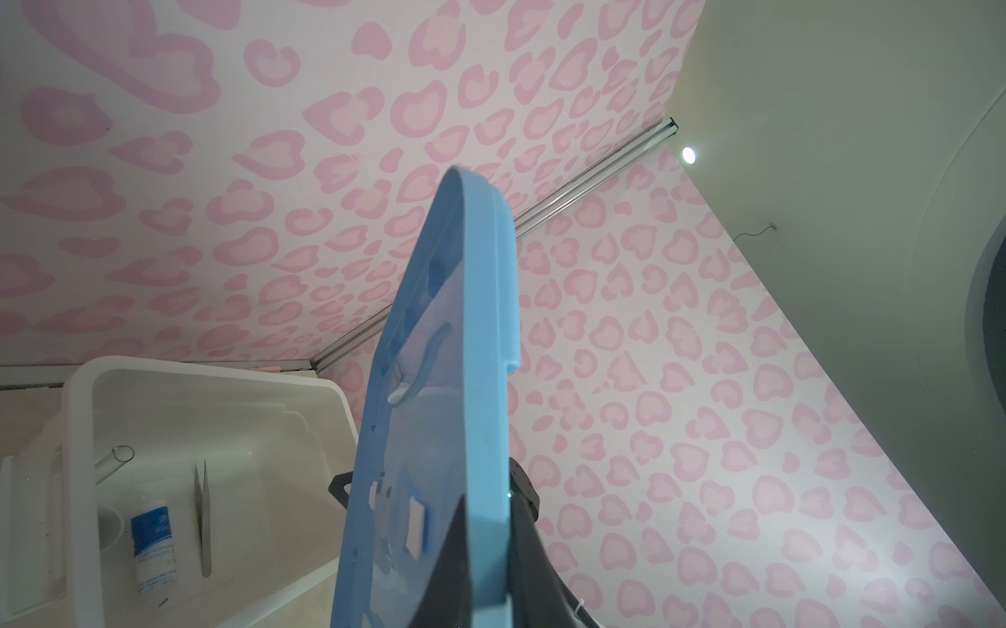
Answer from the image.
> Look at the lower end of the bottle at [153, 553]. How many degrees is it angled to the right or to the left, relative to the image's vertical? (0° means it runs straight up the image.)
7 degrees right
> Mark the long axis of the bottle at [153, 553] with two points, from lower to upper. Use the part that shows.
[160, 607] and [147, 503]
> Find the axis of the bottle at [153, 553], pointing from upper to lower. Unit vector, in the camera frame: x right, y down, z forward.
[0.46, 0.84, -0.30]
